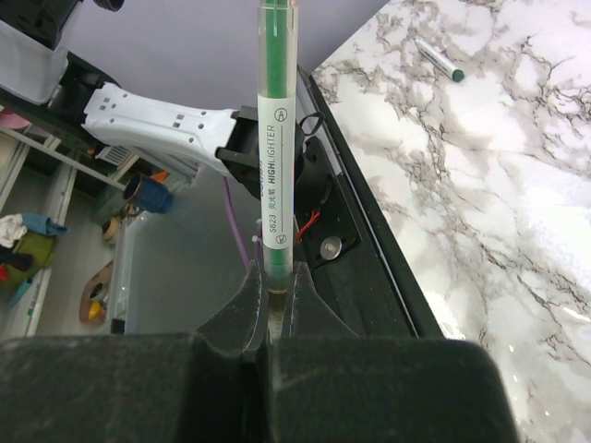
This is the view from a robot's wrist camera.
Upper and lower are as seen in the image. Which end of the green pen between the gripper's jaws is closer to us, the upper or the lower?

Upper.

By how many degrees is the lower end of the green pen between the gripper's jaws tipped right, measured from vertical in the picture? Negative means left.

0

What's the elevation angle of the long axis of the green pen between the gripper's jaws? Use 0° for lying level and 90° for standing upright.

42°.

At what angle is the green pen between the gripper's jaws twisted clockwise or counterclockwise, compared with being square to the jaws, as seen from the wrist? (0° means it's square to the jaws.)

Clockwise by 3°.

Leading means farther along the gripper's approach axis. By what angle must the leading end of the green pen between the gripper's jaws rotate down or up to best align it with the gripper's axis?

Turn it down by 74°.

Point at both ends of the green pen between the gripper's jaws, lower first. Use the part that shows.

x=276, y=293 and x=278, y=0

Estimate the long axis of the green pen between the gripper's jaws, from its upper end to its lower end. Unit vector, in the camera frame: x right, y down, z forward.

[-0.03, 0.84, 0.55]

